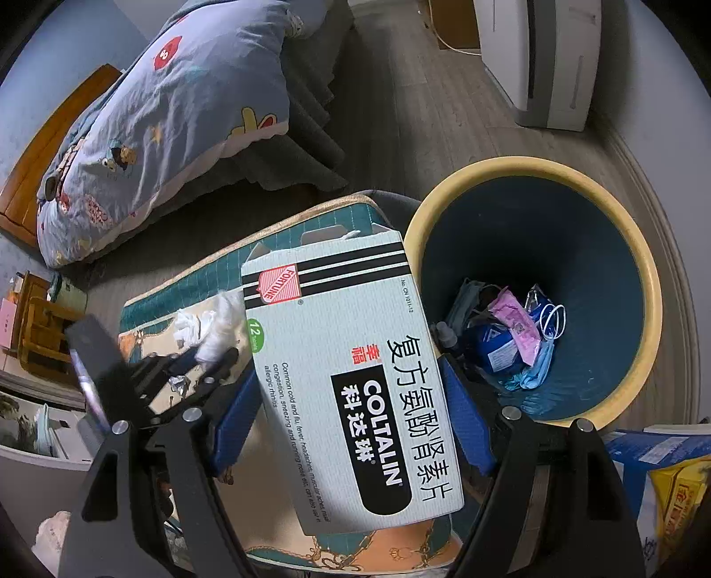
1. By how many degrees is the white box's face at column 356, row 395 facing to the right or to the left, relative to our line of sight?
left by 2°
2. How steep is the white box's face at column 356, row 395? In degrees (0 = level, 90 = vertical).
17°
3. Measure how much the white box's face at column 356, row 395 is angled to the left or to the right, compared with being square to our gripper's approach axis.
left by 3°
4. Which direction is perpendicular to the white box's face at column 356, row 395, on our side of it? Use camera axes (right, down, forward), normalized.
(-0.03, -0.27, -0.96)
